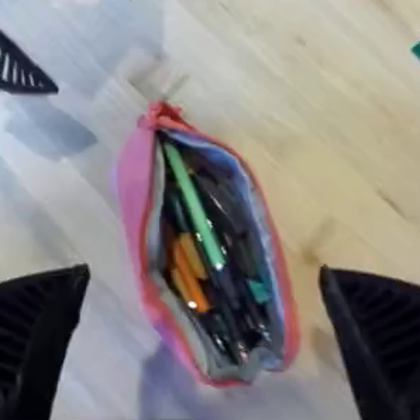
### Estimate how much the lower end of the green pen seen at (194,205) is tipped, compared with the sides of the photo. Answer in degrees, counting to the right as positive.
23

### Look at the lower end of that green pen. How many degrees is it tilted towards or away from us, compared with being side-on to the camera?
11° towards

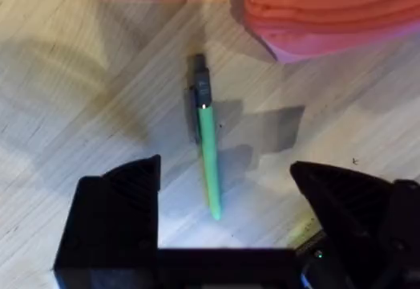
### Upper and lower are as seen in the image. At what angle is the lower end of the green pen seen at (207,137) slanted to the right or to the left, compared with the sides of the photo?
6° right

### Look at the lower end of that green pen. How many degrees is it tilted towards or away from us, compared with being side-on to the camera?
38° away

